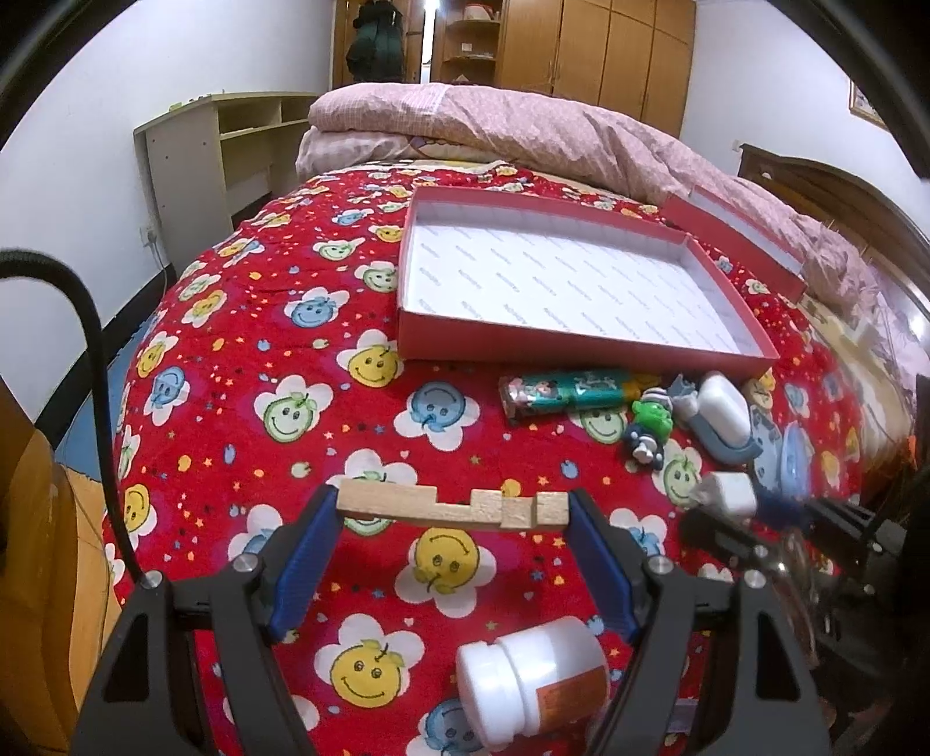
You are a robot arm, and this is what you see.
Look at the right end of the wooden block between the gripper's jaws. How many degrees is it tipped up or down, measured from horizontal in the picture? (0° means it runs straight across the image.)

down by 6°

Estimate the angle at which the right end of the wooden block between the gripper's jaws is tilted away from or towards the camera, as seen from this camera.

towards the camera by 3°

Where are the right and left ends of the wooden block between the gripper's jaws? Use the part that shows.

<568, 517> and <335, 494>

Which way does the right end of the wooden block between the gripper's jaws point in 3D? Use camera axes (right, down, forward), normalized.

x=1.00, y=0.08, z=-0.04

